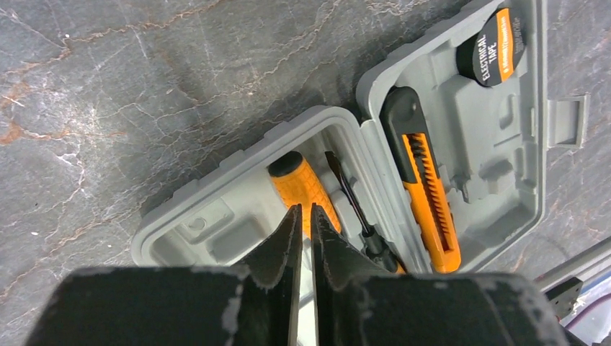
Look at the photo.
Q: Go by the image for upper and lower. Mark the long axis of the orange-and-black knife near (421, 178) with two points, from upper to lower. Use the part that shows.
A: (392, 89) and (451, 272)
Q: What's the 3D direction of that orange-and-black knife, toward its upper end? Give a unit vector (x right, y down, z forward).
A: (-0.43, -0.75, -0.51)
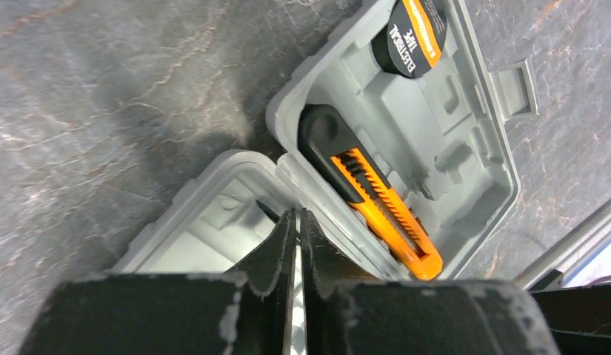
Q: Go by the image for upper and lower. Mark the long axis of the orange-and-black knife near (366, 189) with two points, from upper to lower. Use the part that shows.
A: (303, 109) and (435, 276)
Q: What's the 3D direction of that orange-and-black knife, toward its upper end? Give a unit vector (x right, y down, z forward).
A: (-0.57, -0.60, -0.56)
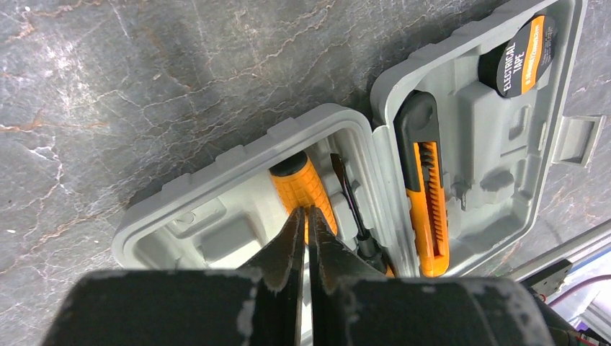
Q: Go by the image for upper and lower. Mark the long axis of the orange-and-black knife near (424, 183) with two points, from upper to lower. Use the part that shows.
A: (412, 93) and (436, 276)
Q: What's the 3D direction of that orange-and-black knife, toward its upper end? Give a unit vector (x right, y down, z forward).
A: (-0.30, -0.81, -0.50)
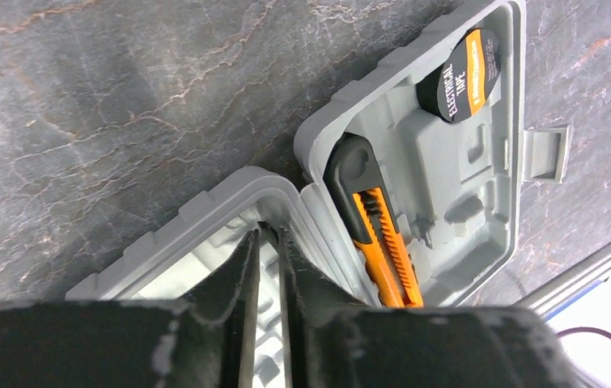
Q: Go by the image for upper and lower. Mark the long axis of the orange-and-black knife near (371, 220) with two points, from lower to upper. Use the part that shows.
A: (408, 310) and (337, 137)
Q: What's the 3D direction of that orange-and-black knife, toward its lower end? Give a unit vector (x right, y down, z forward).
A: (0.37, 0.67, 0.65)
